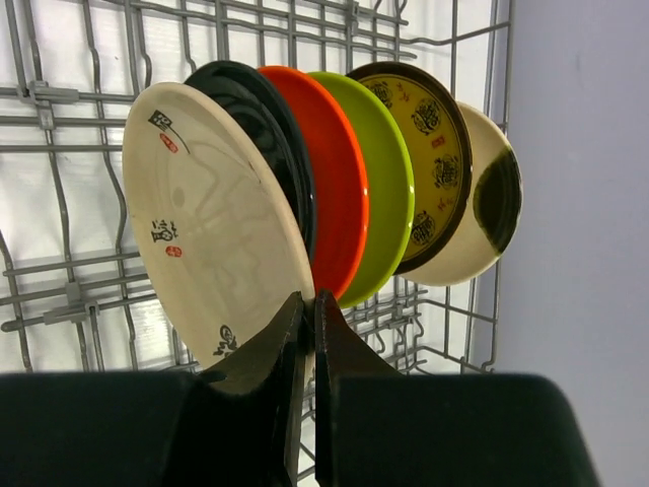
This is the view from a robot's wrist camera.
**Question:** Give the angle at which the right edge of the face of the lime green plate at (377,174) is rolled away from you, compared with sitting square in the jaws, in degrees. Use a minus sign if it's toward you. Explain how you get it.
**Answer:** Normal (right, down, forward): [-0.63, 0.12, -0.76]
Line between the fingertips: [1.00, -0.01, -0.01]
Result: -39

